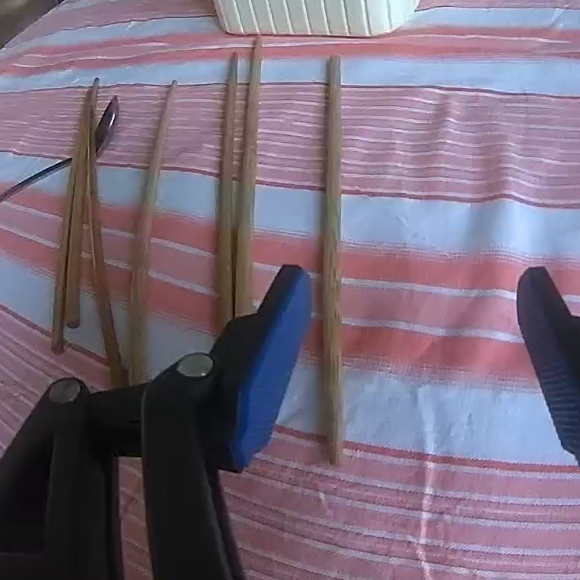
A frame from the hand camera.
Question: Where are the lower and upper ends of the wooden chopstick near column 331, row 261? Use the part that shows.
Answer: column 336, row 464 and column 337, row 56

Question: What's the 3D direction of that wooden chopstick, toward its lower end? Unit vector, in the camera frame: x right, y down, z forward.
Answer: [-0.06, 0.85, -0.52]

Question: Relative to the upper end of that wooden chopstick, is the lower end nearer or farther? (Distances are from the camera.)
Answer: Nearer

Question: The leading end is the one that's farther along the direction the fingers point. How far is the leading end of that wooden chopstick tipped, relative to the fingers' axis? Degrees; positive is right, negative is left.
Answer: -7

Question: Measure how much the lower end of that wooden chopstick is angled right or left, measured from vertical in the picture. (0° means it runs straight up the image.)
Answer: 0°

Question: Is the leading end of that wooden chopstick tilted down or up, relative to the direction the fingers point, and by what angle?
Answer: 27° up

